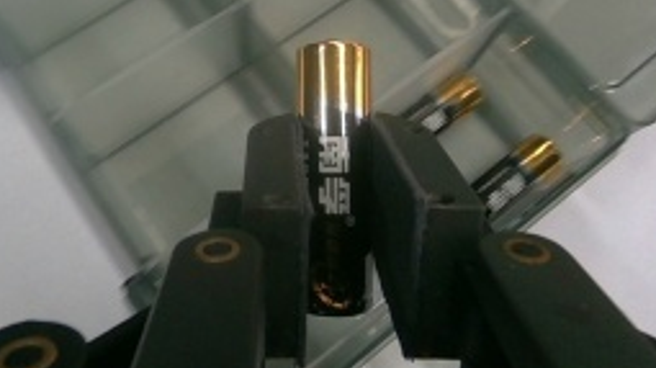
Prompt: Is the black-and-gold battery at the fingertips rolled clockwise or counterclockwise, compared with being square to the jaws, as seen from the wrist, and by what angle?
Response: CCW by 1°

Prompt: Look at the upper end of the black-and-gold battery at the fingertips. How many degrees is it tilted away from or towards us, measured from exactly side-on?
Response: 0°

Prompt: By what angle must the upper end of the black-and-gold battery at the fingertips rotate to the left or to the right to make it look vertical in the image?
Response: turn it right by 1°

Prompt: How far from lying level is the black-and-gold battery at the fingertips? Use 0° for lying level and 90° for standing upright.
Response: 13°

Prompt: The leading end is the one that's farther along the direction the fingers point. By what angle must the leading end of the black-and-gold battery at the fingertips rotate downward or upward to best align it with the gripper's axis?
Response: turn it down by 68°

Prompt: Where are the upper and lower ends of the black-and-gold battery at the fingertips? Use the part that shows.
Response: column 332, row 42 and column 339, row 315

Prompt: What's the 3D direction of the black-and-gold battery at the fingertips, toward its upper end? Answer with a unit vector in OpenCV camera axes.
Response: x=-0.02, y=-1.00, z=-0.02

